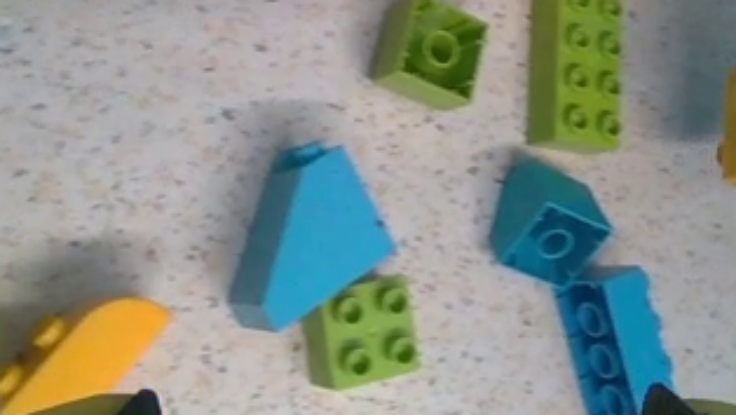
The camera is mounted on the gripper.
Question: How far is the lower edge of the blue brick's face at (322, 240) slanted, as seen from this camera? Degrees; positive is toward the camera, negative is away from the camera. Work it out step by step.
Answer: Normal (right, down, forward): (0.45, -0.06, -0.89)
Result: 2

